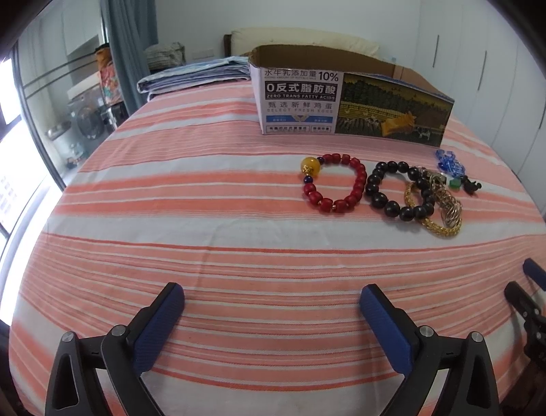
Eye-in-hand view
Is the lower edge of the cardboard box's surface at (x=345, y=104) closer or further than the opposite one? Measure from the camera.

further

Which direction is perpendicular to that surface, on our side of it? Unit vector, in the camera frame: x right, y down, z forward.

x=0.05, y=0.74, z=-0.67

